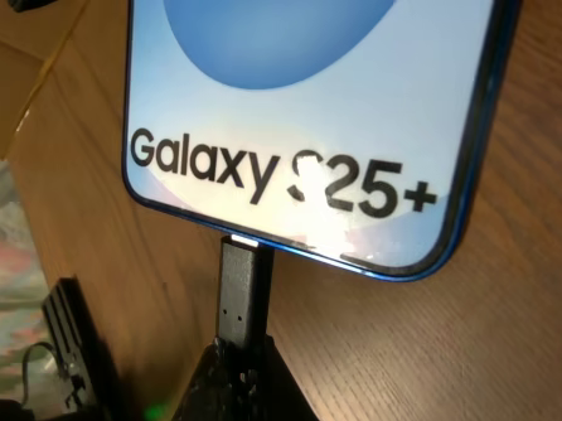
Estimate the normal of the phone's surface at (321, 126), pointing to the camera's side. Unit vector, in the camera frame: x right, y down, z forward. x=-0.42, y=0.10, z=-0.90
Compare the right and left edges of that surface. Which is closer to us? right
